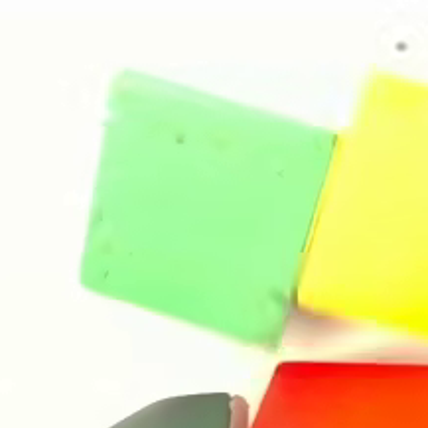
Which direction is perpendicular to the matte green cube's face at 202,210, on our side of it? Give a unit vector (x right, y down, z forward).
[-0.19, 0.13, -0.97]
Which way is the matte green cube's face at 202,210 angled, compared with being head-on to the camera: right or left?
Left.
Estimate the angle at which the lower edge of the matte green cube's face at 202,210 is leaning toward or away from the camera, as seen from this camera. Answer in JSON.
{"direction": "away", "degrees": 8}
